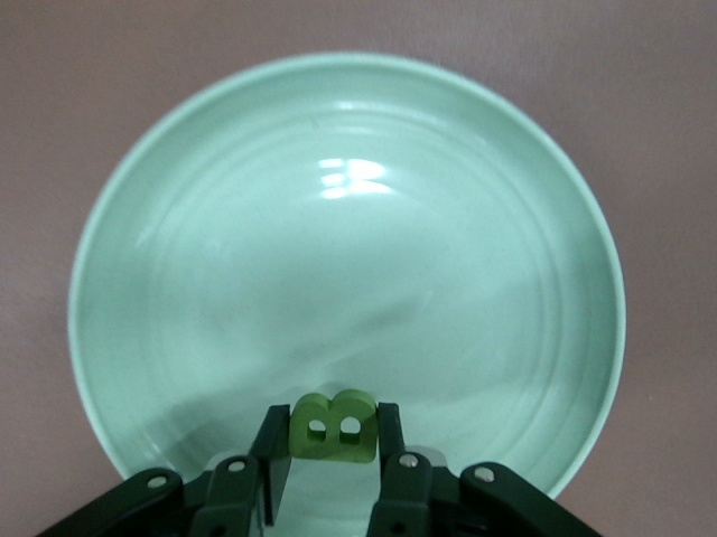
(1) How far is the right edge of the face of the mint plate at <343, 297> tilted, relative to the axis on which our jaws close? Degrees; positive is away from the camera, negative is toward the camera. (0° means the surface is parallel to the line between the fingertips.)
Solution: 0
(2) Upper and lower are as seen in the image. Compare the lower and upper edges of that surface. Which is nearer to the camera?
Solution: the upper edge
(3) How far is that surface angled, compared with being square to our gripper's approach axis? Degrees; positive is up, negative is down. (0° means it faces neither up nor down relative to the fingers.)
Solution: -4
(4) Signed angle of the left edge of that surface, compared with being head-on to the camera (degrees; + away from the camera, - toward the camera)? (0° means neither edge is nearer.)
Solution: 2
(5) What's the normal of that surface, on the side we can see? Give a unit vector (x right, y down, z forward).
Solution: [0.01, 0.18, -0.98]
